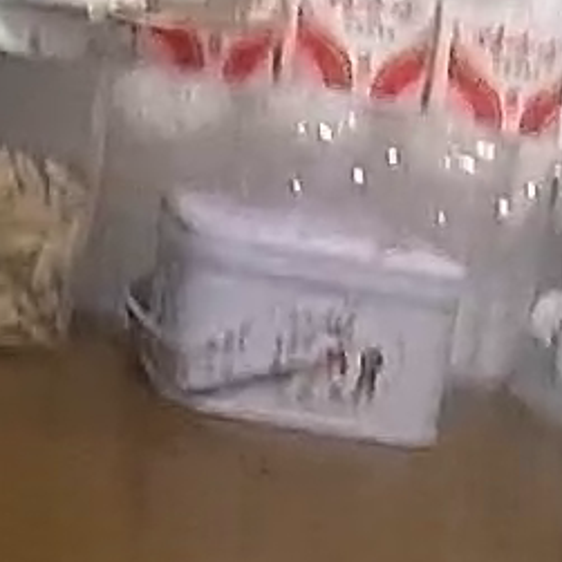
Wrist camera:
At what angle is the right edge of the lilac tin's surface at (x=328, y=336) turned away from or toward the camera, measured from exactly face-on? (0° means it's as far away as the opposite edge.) Away by 18°.
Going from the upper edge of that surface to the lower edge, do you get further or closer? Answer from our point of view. Further.
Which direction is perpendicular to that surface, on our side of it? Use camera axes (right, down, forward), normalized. [0.28, 0.17, -0.95]
